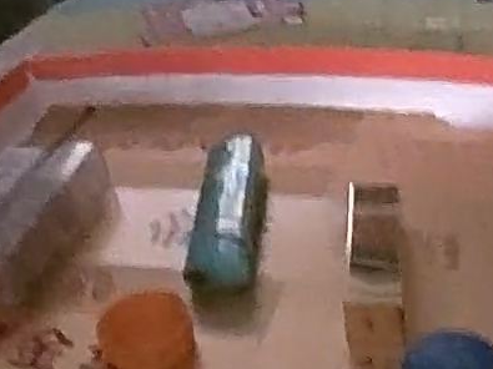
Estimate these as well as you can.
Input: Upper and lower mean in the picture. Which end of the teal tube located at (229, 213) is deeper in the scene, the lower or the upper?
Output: Upper
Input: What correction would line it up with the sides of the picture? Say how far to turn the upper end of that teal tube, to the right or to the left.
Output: Turn it 7° left
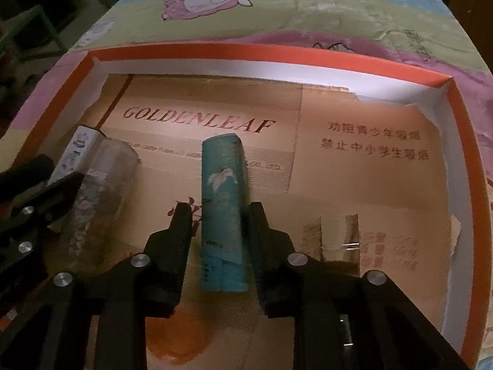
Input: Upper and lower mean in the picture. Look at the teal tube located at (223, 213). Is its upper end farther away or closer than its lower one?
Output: Farther away
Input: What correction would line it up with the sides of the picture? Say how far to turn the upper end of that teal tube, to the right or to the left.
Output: 0°
